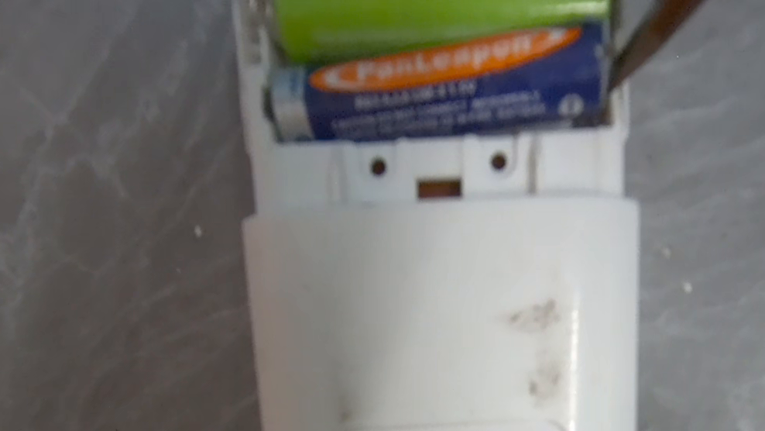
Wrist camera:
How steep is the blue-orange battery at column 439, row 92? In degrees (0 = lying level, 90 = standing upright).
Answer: 10°
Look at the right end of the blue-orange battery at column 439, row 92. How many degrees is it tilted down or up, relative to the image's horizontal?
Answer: 7° up
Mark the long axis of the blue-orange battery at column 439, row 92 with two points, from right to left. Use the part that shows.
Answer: column 607, row 70 and column 272, row 113
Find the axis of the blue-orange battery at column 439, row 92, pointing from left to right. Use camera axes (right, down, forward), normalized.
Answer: (0.97, -0.13, -0.18)
